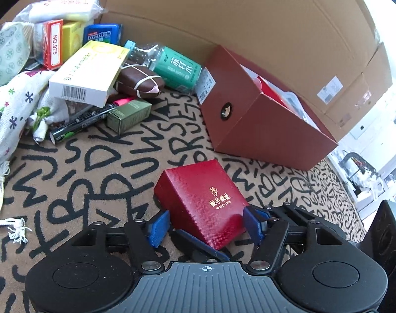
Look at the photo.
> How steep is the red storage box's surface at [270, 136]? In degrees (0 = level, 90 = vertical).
86°
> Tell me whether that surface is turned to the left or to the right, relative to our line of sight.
Right
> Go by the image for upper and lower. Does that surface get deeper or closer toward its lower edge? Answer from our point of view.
Deeper
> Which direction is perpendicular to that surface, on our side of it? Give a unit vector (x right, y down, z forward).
x=0.16, y=0.80, z=-0.58
